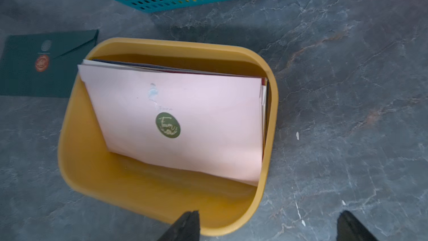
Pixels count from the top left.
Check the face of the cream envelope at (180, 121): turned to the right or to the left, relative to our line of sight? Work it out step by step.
Normal (right, down, forward): x=-0.49, y=0.39, z=-0.78
Result: left
